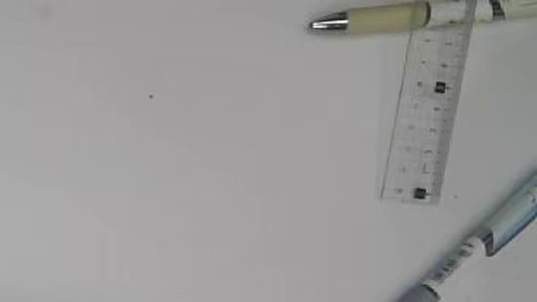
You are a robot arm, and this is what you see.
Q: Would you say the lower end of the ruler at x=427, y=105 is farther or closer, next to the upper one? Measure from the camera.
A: closer
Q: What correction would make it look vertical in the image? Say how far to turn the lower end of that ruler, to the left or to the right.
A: turn it 10 degrees right
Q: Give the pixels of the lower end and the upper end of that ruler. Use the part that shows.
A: x=409, y=202 and x=446, y=0
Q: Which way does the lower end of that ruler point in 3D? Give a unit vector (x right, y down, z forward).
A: (-0.14, 0.96, -0.23)
